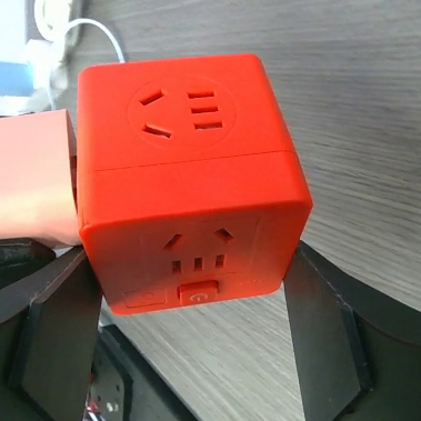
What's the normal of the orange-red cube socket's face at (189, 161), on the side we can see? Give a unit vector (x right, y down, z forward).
(0.05, -0.56, -0.82)

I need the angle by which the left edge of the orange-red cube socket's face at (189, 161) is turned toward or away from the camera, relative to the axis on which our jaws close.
toward by 2 degrees

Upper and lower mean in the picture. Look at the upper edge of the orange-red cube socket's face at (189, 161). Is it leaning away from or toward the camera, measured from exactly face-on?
away

